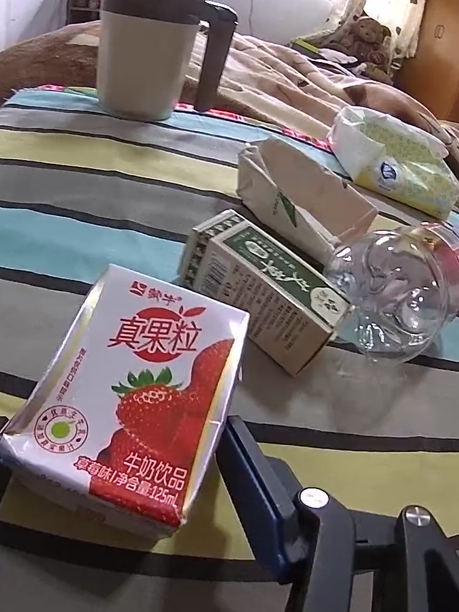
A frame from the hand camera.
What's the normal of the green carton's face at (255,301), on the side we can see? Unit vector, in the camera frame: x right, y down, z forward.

x=-0.57, y=0.45, z=-0.69

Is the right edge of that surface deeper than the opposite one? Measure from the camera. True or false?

False.

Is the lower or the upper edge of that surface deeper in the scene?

Lower.

